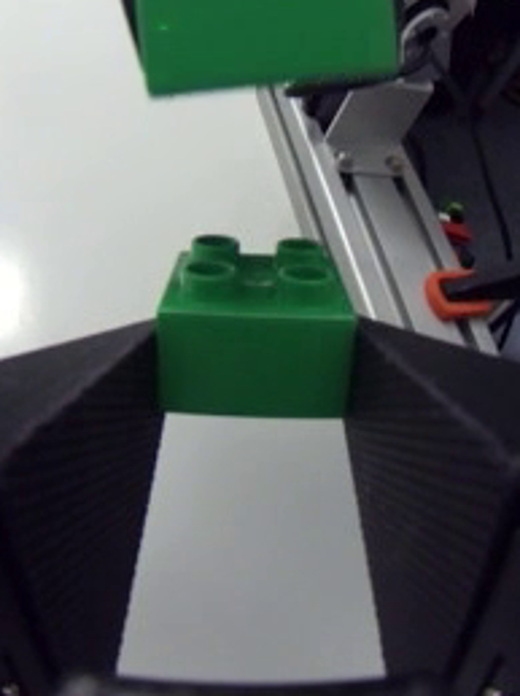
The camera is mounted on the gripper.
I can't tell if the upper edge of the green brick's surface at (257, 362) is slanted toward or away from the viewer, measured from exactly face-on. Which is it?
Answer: Toward
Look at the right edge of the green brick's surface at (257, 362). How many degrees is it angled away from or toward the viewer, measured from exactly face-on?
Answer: 0°
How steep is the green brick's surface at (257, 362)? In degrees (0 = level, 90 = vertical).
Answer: 59°
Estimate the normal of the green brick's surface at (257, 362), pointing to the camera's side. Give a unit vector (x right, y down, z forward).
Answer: (0.00, 0.48, -0.88)
